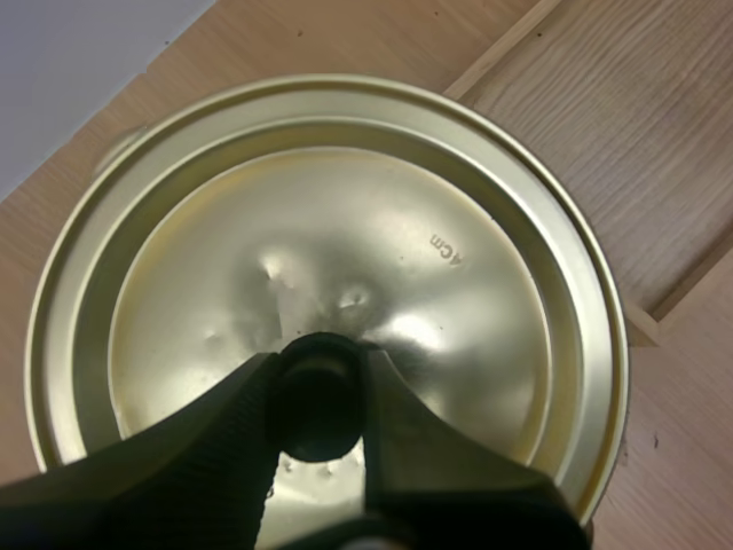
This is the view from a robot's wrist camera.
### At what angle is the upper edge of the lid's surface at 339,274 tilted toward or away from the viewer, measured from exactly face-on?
Toward by 2°.

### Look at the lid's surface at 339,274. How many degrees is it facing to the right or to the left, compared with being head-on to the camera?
Left by 5°.

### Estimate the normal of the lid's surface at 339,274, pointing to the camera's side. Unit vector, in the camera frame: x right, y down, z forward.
(-0.03, 0.03, -1.00)

